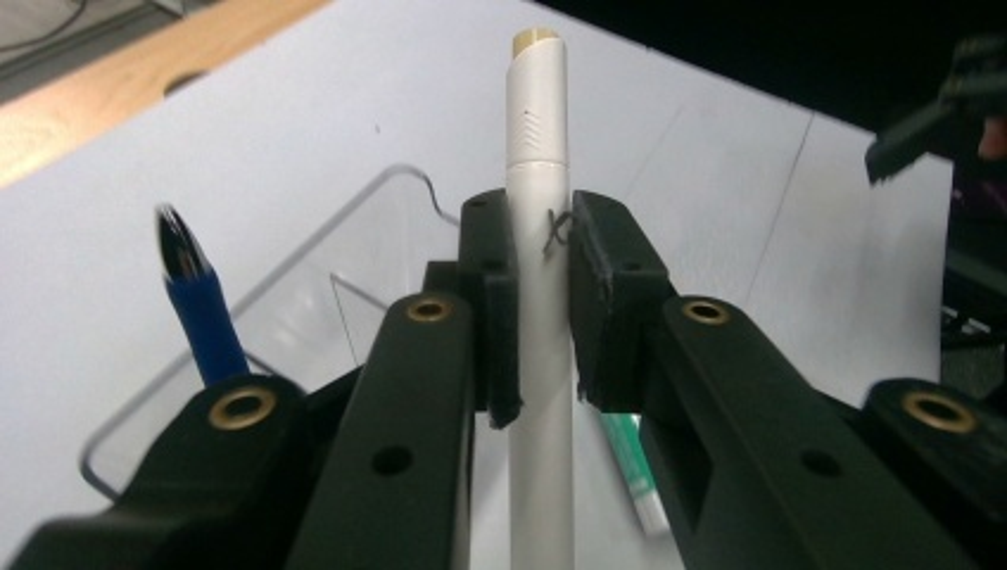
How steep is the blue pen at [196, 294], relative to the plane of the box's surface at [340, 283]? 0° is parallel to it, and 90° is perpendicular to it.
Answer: 61°.
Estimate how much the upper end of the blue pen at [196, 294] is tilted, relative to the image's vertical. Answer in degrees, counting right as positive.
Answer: -20
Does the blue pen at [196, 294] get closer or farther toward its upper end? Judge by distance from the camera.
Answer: Closer.
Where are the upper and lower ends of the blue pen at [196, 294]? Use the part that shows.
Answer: [164, 205] and [227, 380]
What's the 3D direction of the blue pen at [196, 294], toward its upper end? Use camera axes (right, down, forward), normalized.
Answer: [-0.04, -0.89, -0.46]
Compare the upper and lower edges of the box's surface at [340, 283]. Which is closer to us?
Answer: The lower edge.
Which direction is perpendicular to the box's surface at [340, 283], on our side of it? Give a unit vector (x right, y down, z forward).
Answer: [0.10, -0.57, -0.82]
